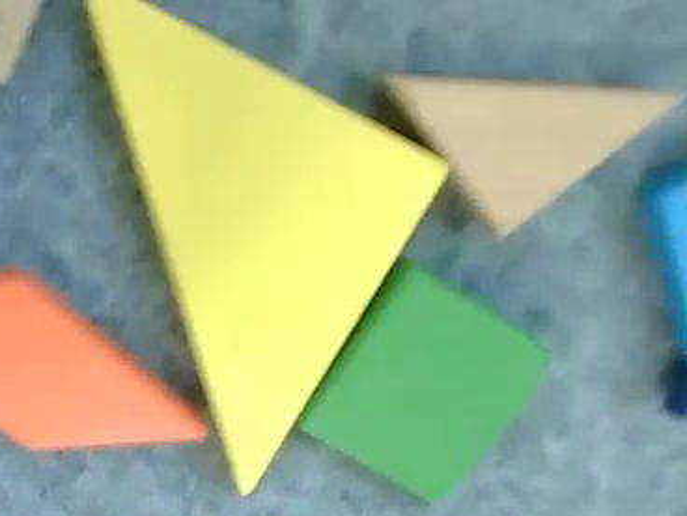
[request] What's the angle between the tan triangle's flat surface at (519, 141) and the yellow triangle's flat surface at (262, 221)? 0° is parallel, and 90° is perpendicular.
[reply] 2°
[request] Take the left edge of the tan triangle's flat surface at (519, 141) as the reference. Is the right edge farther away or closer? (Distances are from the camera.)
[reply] farther away
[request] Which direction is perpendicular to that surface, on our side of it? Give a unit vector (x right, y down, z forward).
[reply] (0.23, 0.22, -0.95)
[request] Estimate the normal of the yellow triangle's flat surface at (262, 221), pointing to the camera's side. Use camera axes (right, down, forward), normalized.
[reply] (0.22, 0.18, -0.96)
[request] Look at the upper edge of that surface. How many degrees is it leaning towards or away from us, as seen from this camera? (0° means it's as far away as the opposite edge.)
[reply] 8° towards
